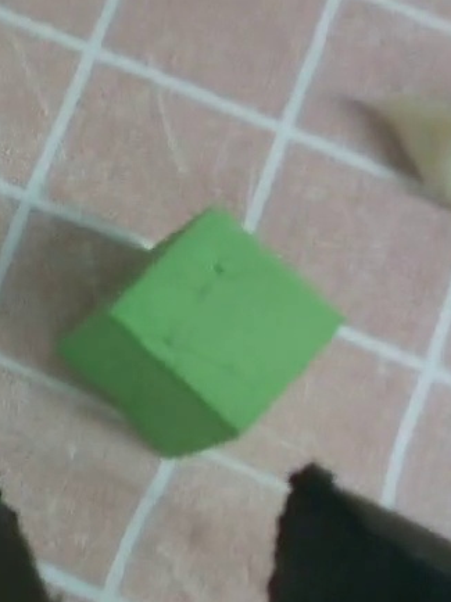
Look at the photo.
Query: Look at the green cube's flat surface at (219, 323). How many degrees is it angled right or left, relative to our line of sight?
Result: 26 degrees right.
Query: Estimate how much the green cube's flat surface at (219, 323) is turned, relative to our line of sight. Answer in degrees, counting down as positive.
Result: -16
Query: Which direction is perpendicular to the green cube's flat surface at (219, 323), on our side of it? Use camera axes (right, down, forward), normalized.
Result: [0.43, -0.26, -0.86]
